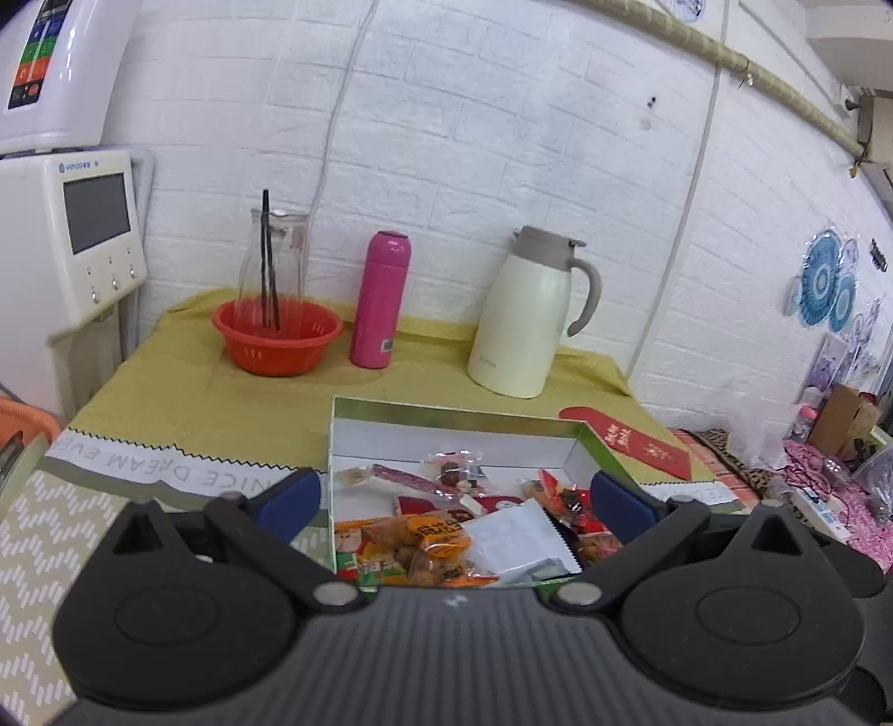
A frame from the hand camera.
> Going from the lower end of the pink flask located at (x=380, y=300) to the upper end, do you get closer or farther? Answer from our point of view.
closer
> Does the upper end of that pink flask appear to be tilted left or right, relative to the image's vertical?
right
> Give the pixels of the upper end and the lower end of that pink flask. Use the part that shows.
(x=394, y=231) and (x=368, y=369)
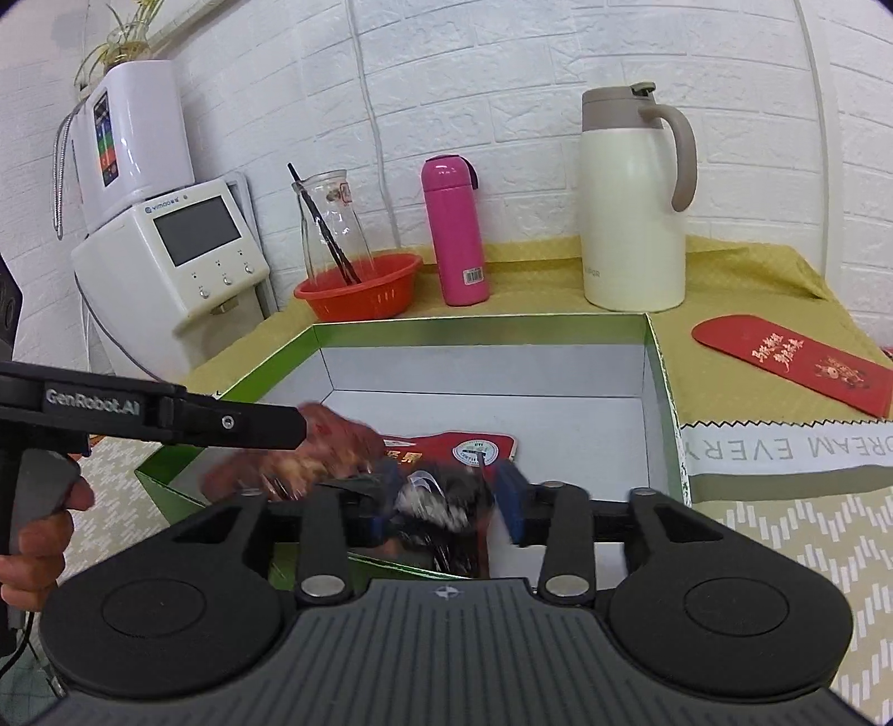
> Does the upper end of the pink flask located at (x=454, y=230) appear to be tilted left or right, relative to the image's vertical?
left
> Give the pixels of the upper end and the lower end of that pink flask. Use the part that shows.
(x=442, y=155) and (x=466, y=305)
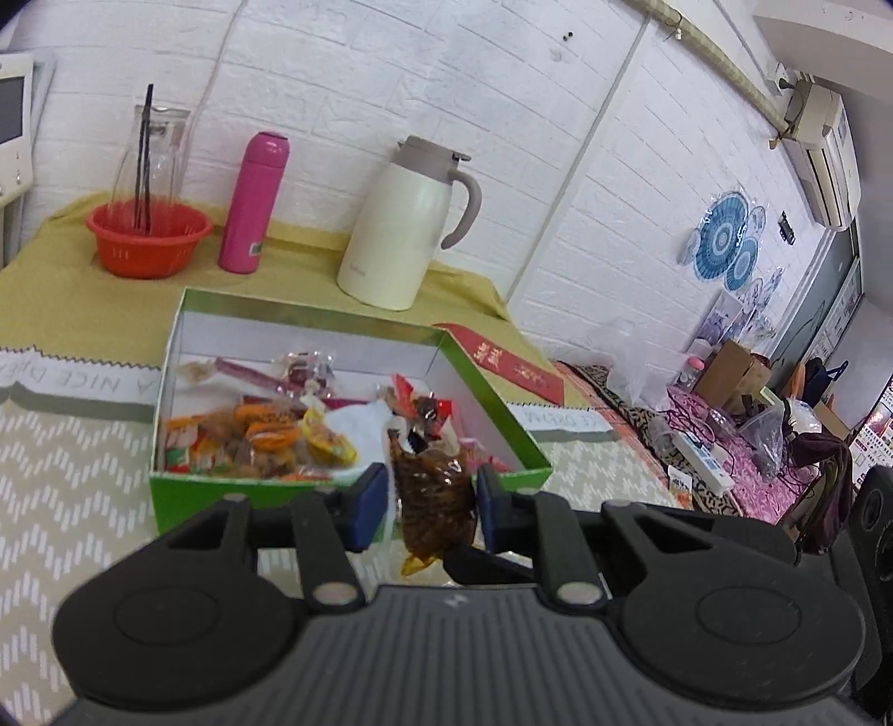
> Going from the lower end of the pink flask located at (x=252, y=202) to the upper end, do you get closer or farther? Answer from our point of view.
closer
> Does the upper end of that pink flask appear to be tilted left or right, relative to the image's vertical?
right
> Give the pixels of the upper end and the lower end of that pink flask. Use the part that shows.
(x=274, y=132) and (x=236, y=274)
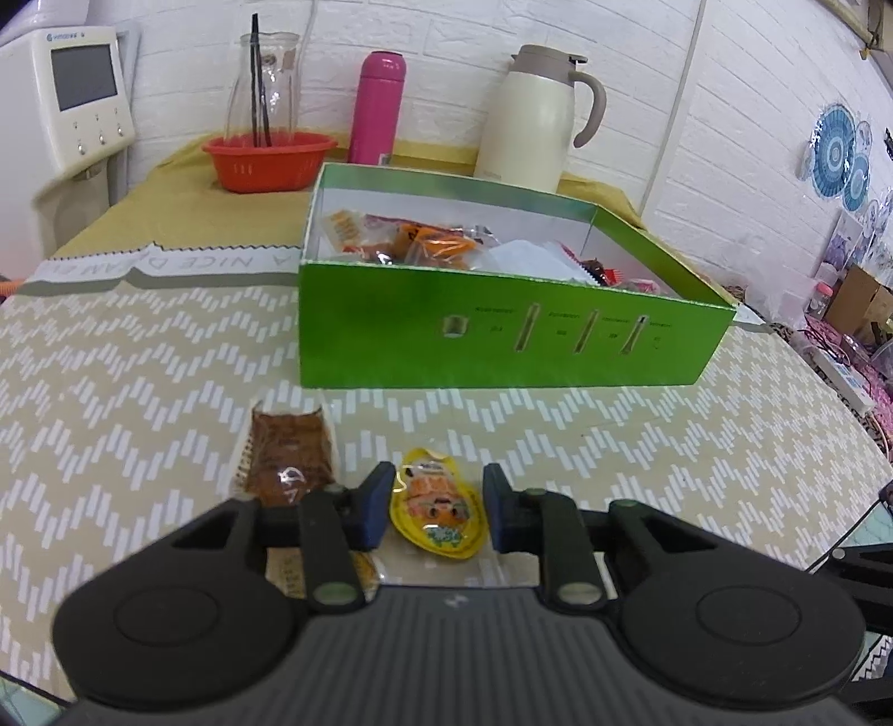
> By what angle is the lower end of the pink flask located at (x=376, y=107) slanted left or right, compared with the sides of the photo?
8 degrees left
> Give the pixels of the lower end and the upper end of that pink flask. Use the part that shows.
(x=369, y=164) and (x=385, y=51)
